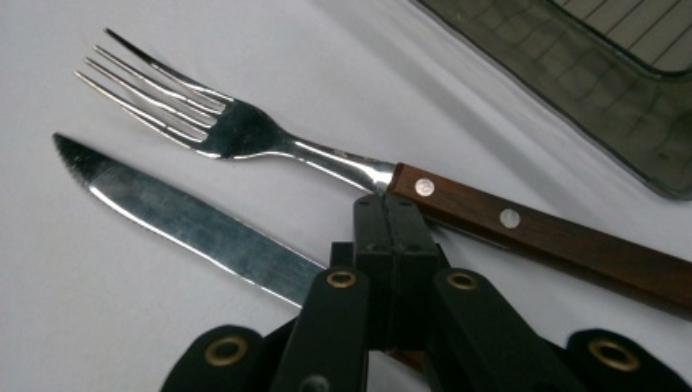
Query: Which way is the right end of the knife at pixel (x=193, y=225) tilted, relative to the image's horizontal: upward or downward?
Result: Down
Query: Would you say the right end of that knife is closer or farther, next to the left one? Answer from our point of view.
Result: Closer
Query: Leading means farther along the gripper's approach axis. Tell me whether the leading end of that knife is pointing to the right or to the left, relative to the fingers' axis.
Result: Left
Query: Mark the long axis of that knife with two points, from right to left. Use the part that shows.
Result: (x=312, y=288) and (x=44, y=146)
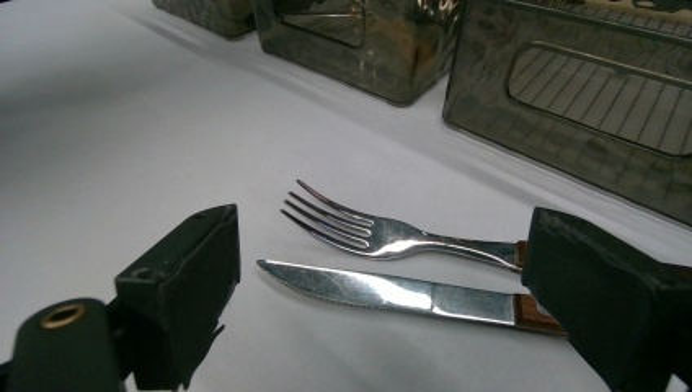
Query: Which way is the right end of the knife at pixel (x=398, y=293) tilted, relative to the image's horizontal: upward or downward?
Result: Down
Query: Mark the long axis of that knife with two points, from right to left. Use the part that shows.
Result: (x=564, y=318) and (x=254, y=272)
